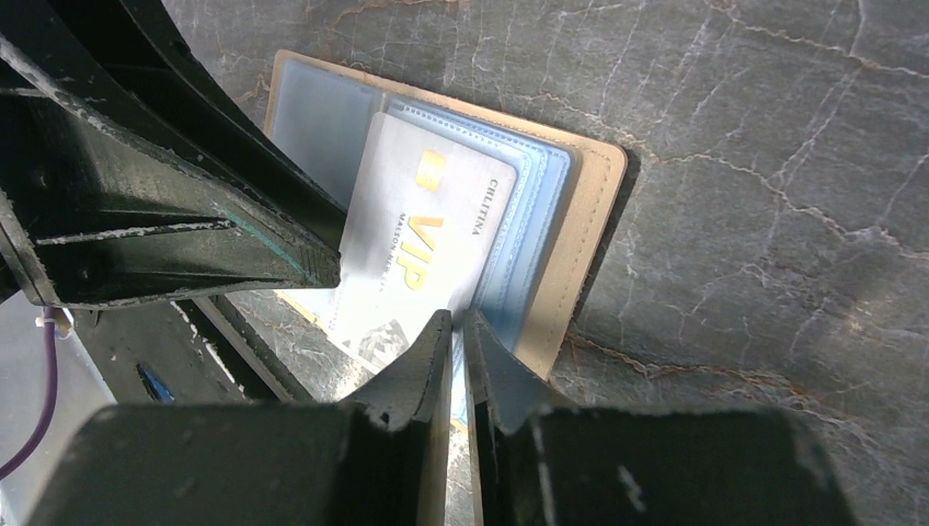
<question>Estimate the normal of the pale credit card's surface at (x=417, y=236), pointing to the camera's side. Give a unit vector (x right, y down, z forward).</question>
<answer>[-0.57, 0.10, -0.81]</answer>
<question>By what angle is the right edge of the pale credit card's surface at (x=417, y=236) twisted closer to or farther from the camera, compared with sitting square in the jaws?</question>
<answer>35 degrees closer</answer>
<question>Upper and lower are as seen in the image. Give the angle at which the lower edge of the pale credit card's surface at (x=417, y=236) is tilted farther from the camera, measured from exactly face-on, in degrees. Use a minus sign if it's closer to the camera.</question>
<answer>4</answer>
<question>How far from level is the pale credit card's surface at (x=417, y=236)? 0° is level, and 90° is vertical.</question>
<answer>2 degrees</answer>
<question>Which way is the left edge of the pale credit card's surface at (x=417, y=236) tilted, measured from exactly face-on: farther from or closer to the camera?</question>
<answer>farther</answer>
